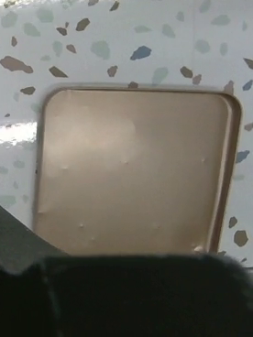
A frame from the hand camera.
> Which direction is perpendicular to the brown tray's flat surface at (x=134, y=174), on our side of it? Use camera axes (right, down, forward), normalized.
(0.40, 0.31, -0.86)
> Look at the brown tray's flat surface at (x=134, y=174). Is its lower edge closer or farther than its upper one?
farther
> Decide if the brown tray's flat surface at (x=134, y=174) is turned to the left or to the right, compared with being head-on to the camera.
right
